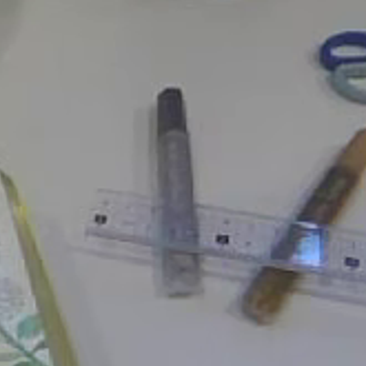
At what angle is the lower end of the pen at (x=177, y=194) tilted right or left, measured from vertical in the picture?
3 degrees right
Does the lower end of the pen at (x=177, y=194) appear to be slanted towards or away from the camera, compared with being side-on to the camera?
towards
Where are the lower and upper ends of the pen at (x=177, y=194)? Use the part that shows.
(x=182, y=296) and (x=172, y=88)
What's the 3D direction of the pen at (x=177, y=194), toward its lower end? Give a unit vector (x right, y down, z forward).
(0.06, 0.67, -0.74)
